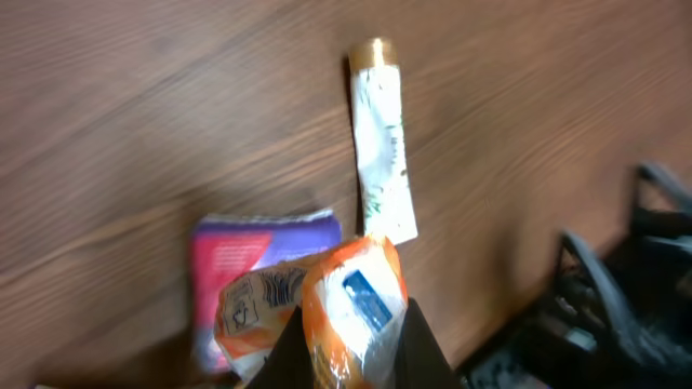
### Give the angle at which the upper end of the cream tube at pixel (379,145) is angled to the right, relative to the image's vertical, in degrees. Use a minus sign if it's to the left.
-6

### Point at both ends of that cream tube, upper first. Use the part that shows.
(369,39) and (389,244)

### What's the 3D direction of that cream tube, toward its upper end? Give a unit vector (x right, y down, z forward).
x=-0.12, y=-0.98, z=-0.19

